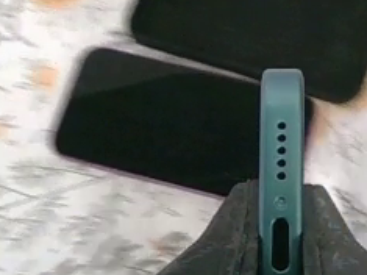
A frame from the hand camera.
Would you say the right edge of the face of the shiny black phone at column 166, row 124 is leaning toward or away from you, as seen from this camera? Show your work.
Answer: Normal (right, down, forward): (-0.21, -0.29, -0.93)
Result: Toward me.
